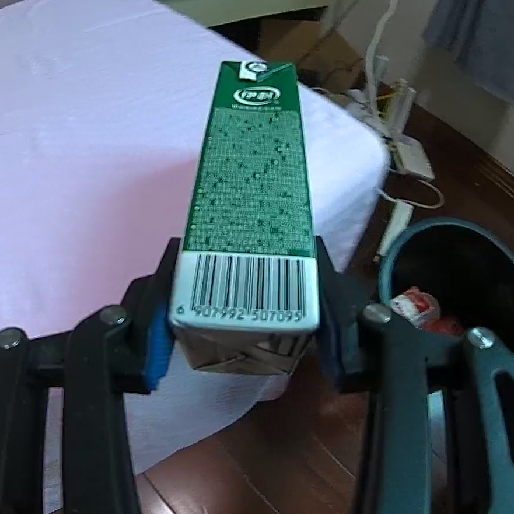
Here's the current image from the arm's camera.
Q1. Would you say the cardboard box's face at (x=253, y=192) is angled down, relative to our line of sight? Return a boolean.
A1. False

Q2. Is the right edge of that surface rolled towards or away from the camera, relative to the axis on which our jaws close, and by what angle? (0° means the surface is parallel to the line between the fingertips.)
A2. 1 degree towards the camera

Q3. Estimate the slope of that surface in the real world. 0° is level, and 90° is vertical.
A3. 3 degrees

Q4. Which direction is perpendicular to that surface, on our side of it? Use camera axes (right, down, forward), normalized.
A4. x=0.03, y=-0.50, z=-0.87

